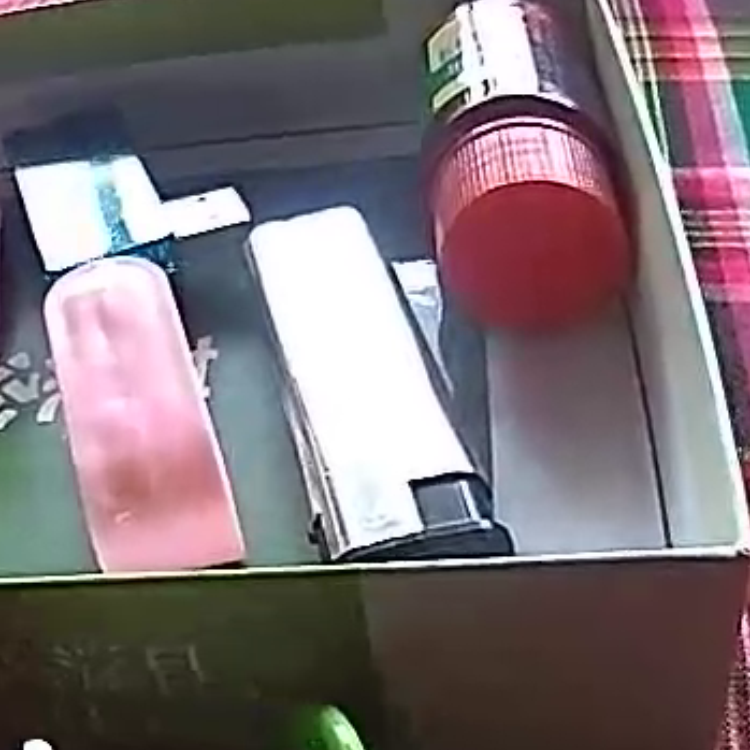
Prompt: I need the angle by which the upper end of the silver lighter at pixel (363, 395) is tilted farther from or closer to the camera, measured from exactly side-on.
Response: farther from the camera by 52 degrees

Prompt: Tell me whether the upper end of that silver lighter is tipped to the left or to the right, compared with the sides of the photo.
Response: to the left

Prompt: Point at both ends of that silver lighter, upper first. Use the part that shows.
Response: (307, 207) and (416, 585)

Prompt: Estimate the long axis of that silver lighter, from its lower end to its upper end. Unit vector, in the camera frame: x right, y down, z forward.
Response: [-0.18, -0.60, 0.78]

